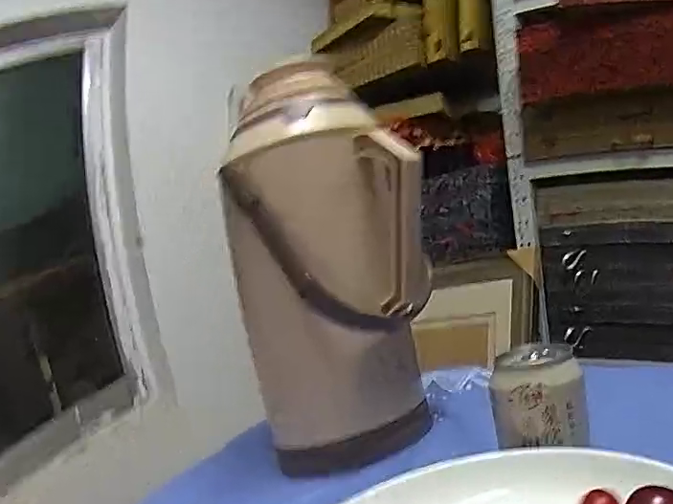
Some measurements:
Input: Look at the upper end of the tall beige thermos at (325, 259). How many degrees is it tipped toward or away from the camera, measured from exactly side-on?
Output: Away by 2°
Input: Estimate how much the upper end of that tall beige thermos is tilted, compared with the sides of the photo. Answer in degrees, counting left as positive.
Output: 4
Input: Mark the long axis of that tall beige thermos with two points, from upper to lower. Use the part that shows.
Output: (322, 54) and (352, 467)
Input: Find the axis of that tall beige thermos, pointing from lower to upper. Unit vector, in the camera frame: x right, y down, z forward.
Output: (-0.12, -0.99, 0.04)
